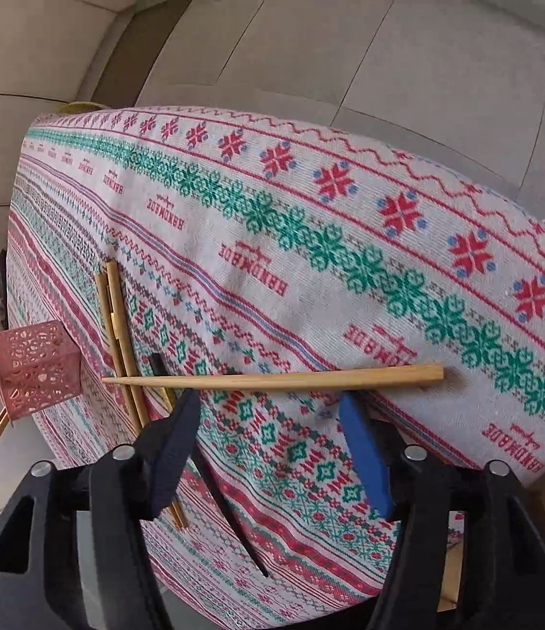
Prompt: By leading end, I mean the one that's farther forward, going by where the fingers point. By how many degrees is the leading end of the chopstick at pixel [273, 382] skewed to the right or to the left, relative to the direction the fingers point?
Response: To the left by 58°

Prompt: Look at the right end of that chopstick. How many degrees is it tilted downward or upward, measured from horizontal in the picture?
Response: Upward by 1°

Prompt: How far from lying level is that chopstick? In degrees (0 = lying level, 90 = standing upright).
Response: 0°

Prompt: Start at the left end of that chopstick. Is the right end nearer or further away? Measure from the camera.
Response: Nearer

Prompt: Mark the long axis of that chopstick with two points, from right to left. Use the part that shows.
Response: [443, 372] and [102, 378]

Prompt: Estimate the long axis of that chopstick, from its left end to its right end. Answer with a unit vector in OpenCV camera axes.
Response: x=0.82, y=-0.14, z=-0.55

